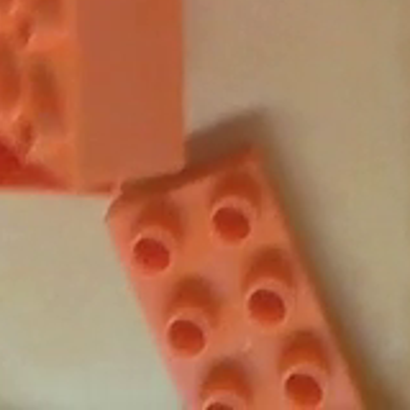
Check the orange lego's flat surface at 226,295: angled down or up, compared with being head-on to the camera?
Down.

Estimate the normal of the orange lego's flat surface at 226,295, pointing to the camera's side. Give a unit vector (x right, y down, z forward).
(-0.12, 0.29, -0.95)

